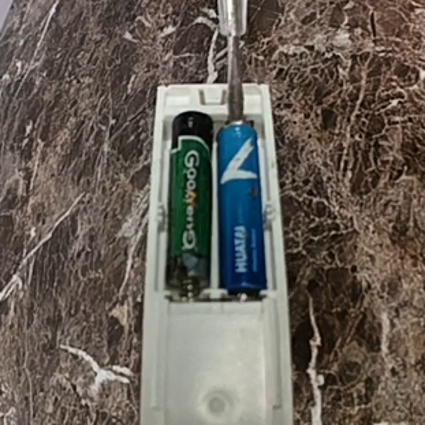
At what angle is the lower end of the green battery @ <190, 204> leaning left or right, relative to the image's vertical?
1° left
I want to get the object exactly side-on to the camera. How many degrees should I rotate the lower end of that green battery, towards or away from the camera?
turn it 30° away from the camera
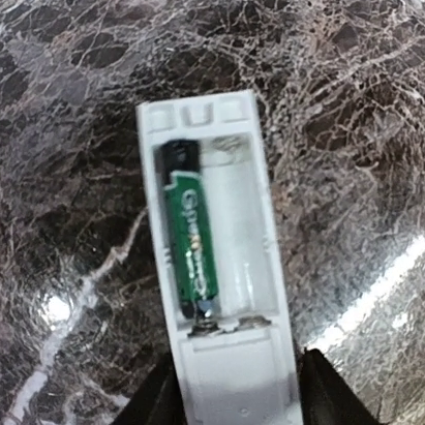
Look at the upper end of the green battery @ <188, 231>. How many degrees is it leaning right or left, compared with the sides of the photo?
7° left
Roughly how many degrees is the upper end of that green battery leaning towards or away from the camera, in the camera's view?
3° away from the camera
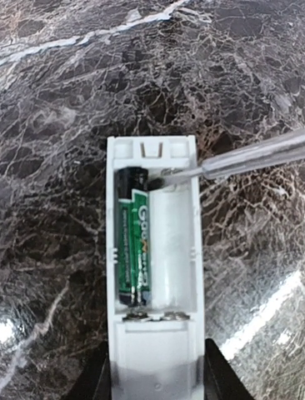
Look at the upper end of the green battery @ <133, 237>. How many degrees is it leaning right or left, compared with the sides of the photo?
1° left
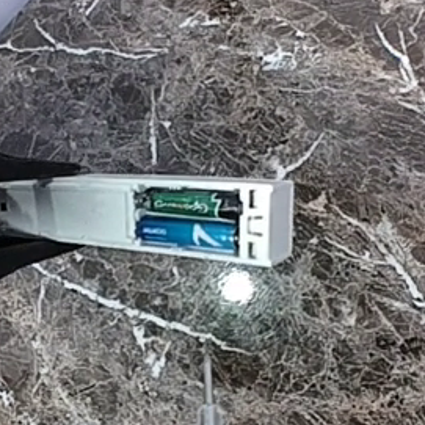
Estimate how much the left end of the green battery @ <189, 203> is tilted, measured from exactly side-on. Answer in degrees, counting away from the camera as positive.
29
